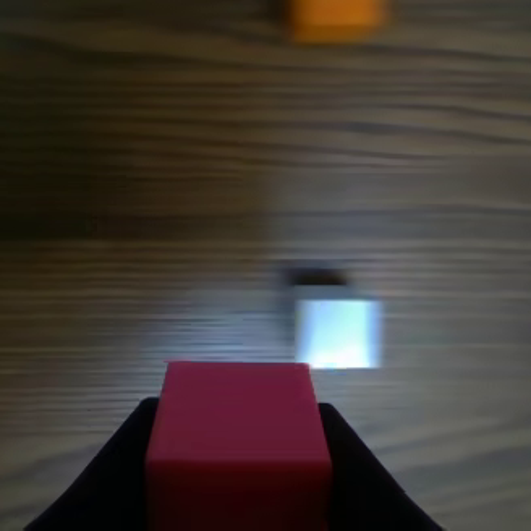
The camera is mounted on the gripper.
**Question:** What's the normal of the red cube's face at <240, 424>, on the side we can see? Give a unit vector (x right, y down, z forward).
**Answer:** x=0.05, y=-0.93, z=-0.37

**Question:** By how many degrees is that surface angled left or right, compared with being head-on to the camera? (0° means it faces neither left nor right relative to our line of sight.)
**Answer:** right by 3°

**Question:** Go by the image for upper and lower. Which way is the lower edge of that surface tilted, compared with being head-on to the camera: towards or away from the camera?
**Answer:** towards

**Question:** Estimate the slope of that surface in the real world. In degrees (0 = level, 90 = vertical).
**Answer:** 77°

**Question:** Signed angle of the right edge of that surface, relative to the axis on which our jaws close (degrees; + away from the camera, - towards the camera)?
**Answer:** 2

